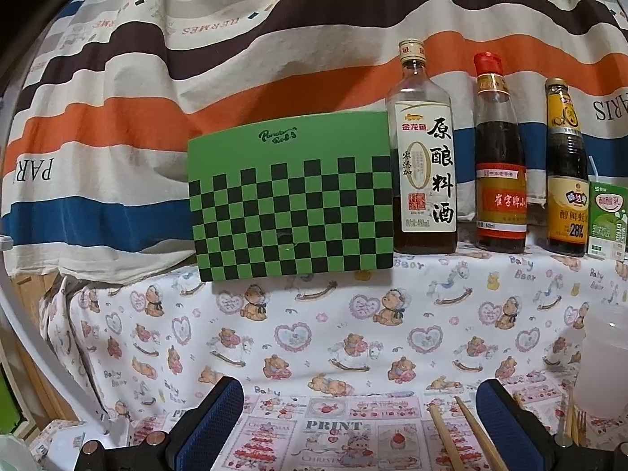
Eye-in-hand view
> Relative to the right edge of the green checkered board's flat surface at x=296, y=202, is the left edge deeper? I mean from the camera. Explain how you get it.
Normal (right, down, forward): (-0.11, 0.14, -0.98)
Result: Yes.
